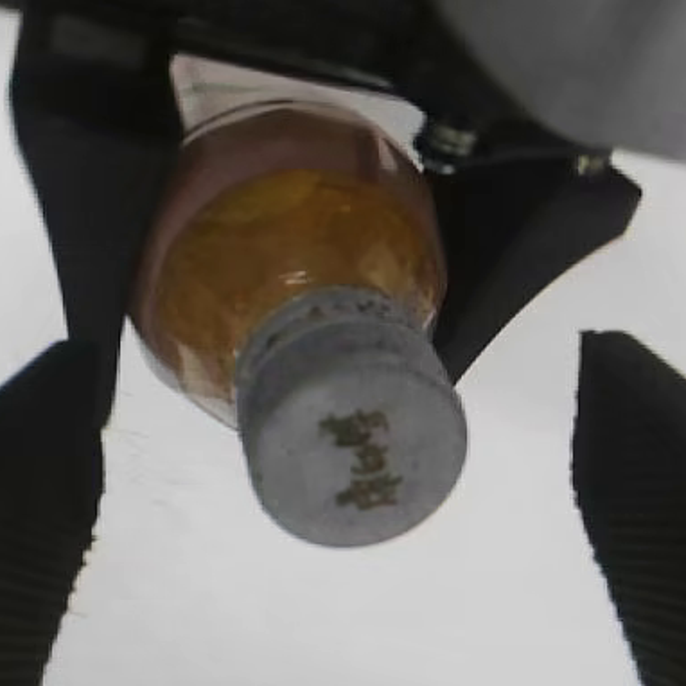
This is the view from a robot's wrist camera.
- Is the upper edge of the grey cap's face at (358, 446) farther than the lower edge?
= No
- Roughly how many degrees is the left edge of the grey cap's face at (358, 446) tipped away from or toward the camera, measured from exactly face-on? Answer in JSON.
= {"direction": "toward", "degrees": 15}
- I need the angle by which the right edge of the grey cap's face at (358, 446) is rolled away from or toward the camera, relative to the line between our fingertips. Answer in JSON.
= {"direction": "away", "degrees": 11}
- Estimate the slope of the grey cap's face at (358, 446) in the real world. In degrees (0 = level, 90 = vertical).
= 1 deg
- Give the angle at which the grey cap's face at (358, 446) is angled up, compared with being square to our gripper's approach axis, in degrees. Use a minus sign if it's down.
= 7
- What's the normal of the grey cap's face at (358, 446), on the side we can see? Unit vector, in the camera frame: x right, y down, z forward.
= x=0.20, y=0.42, z=-0.88
